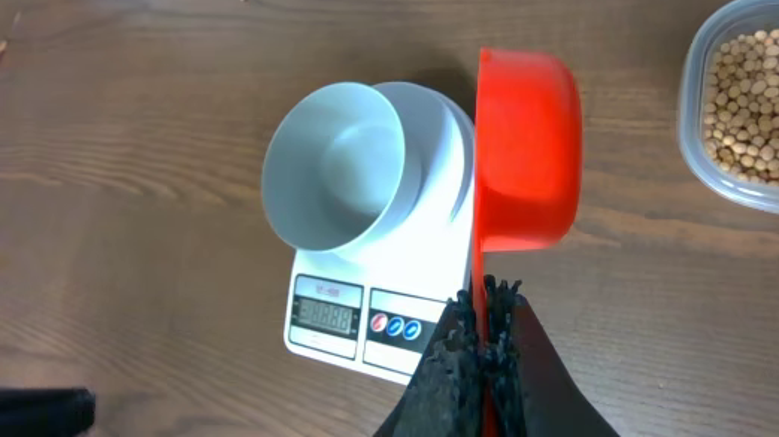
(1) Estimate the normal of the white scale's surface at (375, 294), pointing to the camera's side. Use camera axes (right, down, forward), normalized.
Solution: (-0.55, -0.05, -0.83)
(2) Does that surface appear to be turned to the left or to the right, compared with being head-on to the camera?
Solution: Left.
